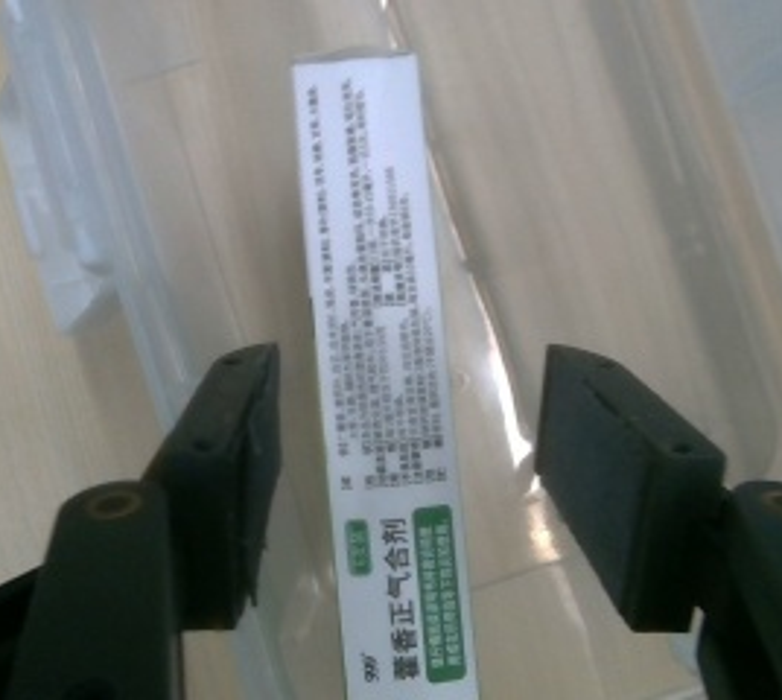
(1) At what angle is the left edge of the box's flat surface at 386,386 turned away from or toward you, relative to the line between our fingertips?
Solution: 0°
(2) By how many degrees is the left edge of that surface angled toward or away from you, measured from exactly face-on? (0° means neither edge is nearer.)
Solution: toward me by 4°
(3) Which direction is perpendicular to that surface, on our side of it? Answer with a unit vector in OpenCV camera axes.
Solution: x=0.07, y=-0.03, z=-1.00
